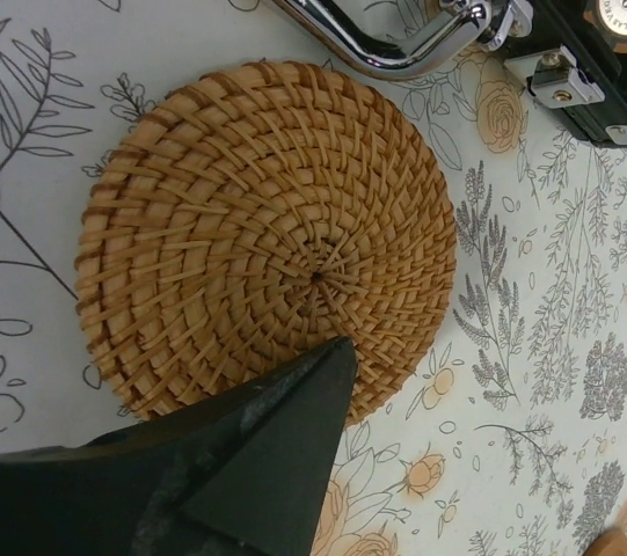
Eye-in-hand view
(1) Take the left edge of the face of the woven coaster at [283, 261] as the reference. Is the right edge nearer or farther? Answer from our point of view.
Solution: Farther
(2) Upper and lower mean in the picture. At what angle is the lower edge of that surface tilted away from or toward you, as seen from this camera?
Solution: Away by 12°
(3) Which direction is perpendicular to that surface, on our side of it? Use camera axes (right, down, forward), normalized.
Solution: (0.47, 0.22, -0.86)
